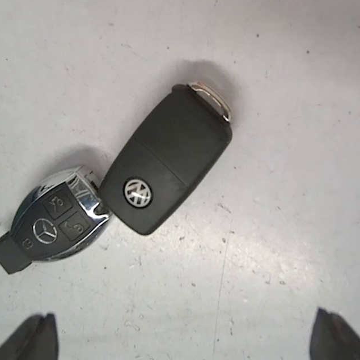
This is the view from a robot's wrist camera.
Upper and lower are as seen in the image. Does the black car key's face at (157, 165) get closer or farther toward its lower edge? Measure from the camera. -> Farther.
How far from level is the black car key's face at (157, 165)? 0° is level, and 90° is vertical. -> 4°.
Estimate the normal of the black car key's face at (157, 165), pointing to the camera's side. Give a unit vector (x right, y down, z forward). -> (-0.27, 0.31, -0.91)
